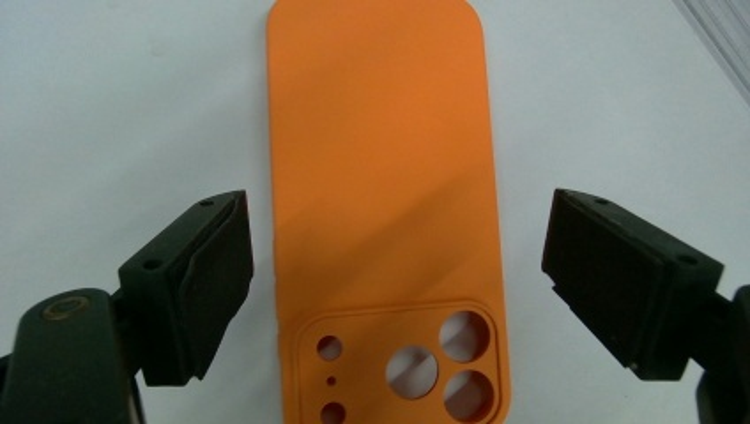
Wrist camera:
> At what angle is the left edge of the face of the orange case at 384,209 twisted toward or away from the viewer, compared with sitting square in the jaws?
Toward by 8 deg.
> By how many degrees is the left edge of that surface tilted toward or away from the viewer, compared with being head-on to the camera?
Toward by 9 deg.
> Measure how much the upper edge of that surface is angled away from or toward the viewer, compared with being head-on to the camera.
Away by 5 deg.
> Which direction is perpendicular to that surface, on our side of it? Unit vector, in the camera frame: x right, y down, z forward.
(0.13, -0.08, -0.99)
